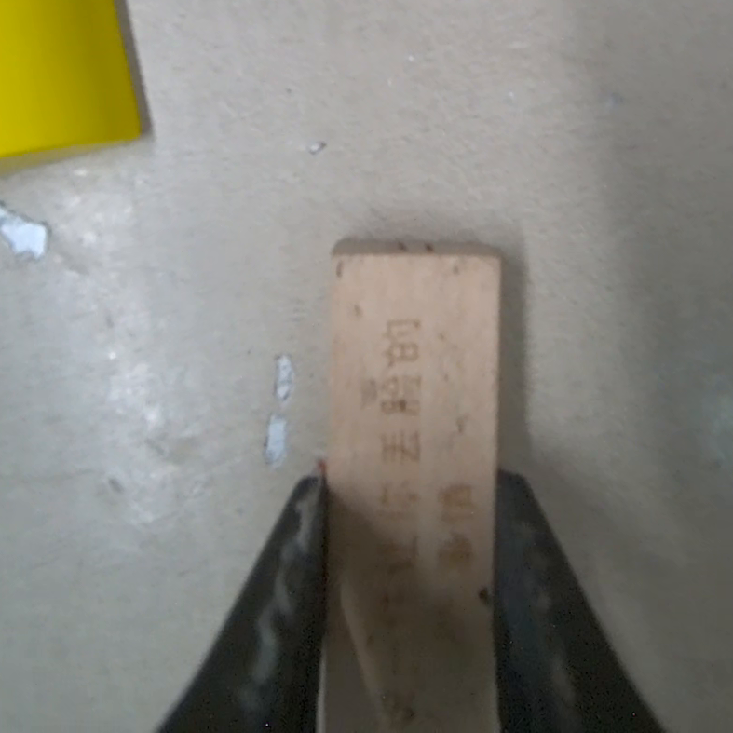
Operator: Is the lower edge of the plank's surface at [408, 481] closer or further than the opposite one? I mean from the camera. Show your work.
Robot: Normal (right, down, forward): (-0.05, 0.26, -0.96)
Result: Further
